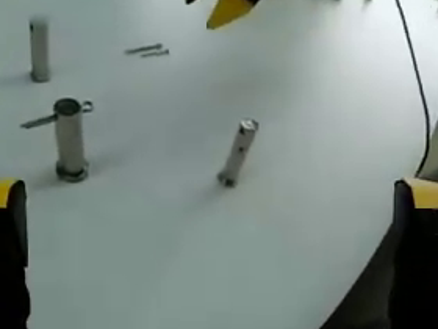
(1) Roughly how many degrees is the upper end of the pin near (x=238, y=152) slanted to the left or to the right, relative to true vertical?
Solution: 1 deg to the left
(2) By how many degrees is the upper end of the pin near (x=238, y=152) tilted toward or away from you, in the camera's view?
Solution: 42 deg toward me
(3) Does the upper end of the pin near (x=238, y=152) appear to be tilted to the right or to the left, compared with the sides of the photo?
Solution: to the right
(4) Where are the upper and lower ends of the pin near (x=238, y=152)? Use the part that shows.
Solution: (x=251, y=118) and (x=225, y=185)
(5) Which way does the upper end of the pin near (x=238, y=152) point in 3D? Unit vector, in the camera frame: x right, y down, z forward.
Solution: [0.24, -0.68, -0.70]
